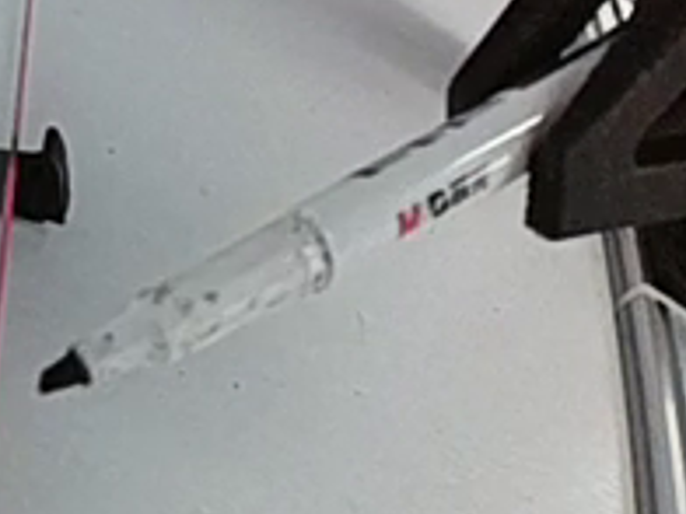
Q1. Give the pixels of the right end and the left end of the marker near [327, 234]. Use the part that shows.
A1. [607, 66] and [40, 390]

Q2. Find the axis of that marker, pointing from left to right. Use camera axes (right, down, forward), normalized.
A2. (0.76, -0.43, 0.49)

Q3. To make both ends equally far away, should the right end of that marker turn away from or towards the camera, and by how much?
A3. Turn it 31 deg towards the camera.

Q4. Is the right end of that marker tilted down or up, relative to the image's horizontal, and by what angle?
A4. 30 deg up.

